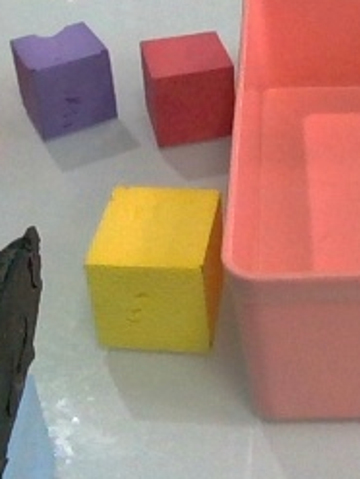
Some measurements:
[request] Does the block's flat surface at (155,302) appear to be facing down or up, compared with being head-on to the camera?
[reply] down
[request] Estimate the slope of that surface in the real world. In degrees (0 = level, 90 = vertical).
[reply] 90 deg
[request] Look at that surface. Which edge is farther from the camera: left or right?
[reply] left
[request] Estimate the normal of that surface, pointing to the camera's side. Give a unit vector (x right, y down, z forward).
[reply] (-0.17, 0.68, -0.72)
